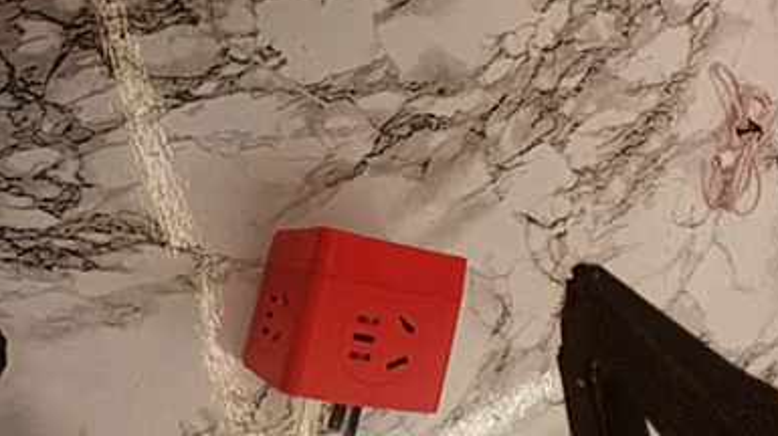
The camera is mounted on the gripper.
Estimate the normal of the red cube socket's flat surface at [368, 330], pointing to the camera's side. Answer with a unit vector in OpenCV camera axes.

x=0.41, y=-0.04, z=-0.91

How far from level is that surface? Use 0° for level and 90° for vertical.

1°.

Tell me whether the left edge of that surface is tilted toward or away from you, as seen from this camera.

Toward.

